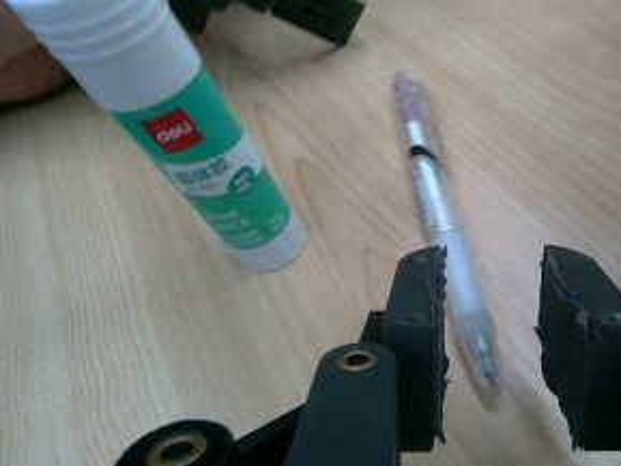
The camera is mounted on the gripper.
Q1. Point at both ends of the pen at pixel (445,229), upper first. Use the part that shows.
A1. (398,71) and (490,381)

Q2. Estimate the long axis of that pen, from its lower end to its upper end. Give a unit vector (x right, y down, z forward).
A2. [-0.08, -0.81, 0.59]

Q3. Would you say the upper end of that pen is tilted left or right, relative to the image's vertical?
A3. Left.

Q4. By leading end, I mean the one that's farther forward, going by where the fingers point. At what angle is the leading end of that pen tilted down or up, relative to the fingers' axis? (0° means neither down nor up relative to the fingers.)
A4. 41 degrees up.

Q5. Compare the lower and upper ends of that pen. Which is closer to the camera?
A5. The lower end.

